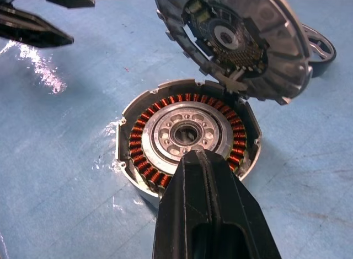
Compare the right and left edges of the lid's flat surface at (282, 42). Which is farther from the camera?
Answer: the left edge
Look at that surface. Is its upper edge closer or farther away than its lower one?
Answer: closer
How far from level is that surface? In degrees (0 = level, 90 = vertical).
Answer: 74°
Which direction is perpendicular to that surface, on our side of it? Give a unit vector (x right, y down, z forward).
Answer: (-0.72, 0.69, -0.02)
